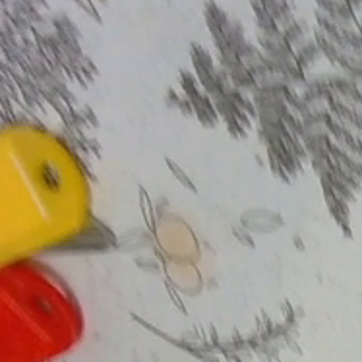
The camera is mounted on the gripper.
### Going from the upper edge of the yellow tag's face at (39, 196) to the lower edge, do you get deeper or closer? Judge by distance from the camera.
deeper

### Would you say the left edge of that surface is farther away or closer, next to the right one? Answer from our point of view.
farther away

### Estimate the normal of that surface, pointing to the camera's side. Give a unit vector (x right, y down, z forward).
x=-0.58, y=0.13, z=-0.81

